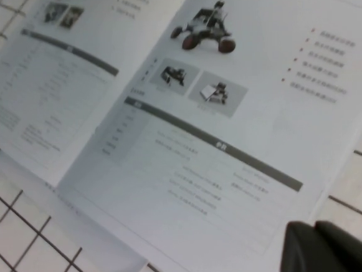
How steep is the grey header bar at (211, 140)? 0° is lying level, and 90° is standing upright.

2 degrees

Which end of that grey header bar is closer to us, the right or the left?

Right

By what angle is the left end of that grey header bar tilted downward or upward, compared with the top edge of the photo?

28 degrees up

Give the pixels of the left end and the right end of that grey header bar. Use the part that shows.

(127, 96) and (301, 187)

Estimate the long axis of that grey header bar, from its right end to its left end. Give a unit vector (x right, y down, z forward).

(-0.80, -0.43, 0.42)

